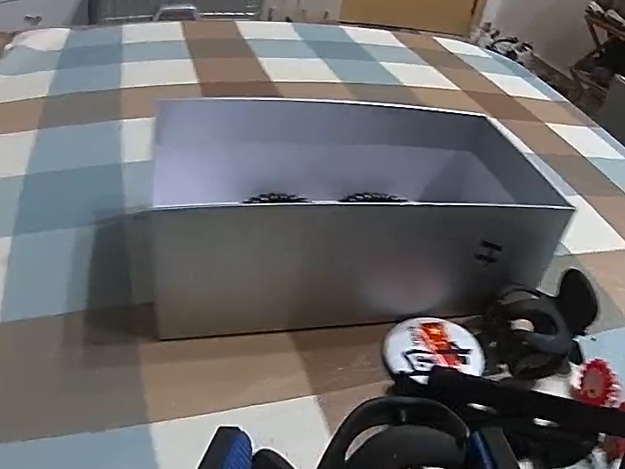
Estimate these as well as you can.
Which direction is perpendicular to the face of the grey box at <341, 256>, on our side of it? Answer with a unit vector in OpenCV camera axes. [0.22, 0.59, -0.77]
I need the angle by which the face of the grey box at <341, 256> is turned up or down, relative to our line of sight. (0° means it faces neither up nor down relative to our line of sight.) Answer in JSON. {"direction": "down", "degrees": 40}
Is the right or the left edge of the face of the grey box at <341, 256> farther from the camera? right
